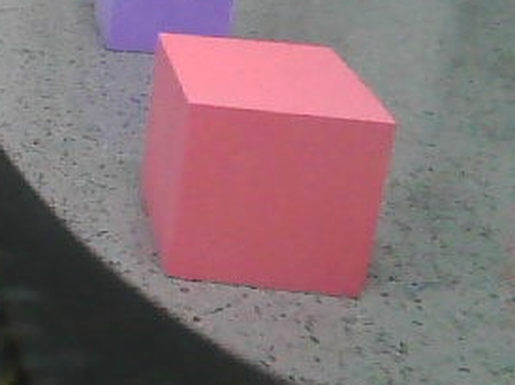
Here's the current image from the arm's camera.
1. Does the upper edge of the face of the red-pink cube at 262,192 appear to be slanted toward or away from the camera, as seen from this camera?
Toward the camera
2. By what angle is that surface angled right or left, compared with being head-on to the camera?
12° right
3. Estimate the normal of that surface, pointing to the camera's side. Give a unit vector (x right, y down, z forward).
[0.18, 0.49, -0.85]
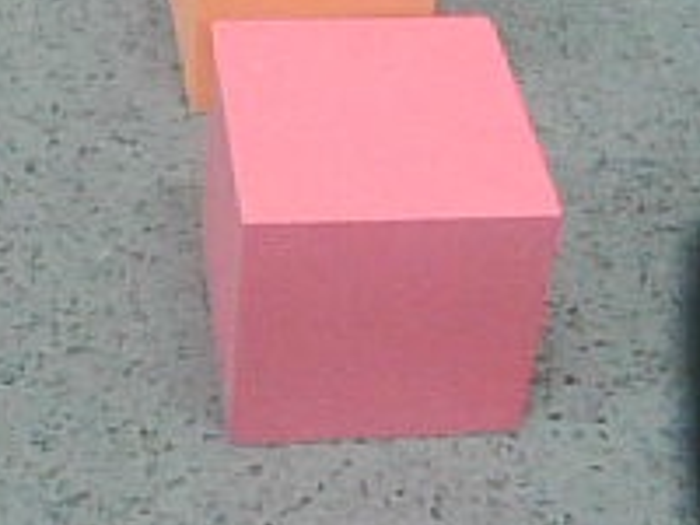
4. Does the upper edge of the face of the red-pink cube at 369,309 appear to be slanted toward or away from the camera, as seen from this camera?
Toward the camera
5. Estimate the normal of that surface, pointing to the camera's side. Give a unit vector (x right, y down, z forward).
[0.13, 0.71, -0.70]
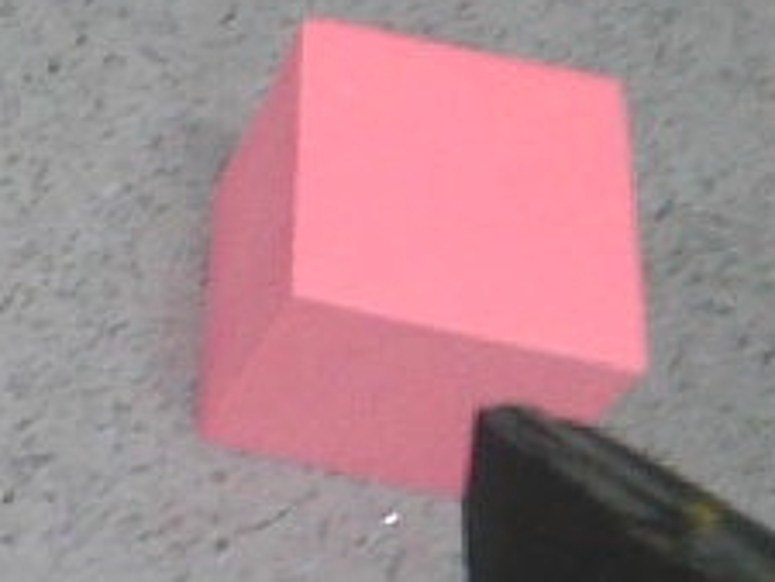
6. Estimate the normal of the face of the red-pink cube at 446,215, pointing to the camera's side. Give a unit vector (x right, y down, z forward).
[0.34, -0.47, -0.82]
